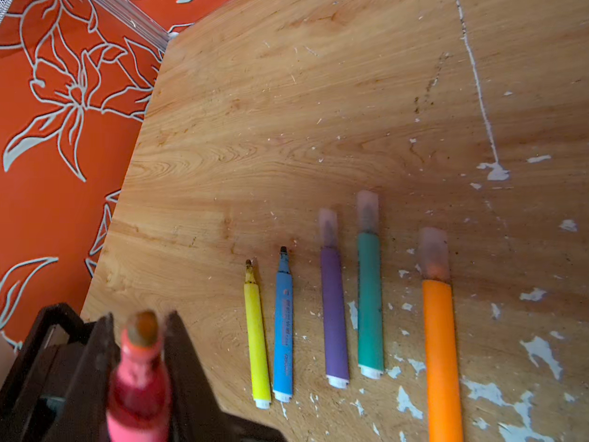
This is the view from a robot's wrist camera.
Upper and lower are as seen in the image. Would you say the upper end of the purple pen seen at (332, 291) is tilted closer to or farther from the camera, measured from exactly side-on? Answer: Farther.
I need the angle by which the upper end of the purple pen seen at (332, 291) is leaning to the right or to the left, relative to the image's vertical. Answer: 4 deg left.
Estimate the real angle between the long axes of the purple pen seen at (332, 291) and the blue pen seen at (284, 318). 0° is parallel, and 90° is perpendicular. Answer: 1 deg.
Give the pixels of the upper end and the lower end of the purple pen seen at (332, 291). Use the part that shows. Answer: (327, 209) and (338, 388)
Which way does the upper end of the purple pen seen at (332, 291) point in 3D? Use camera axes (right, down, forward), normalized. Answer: [0.02, -0.95, 0.33]
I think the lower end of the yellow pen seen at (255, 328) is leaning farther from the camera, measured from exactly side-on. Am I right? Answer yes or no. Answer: No.
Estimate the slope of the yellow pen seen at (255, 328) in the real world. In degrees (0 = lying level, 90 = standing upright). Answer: 1 deg.
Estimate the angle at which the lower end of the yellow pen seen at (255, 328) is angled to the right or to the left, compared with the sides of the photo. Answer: 6 deg right.
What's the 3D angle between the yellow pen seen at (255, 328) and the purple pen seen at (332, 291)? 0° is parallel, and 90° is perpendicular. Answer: 11 deg.
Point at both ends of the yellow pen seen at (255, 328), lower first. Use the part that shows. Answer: (263, 409) and (248, 260)
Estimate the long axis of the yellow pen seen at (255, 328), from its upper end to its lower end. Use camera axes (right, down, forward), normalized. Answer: [0.14, 0.89, -0.42]
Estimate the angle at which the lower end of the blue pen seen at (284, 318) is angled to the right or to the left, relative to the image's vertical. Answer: 1 deg left.
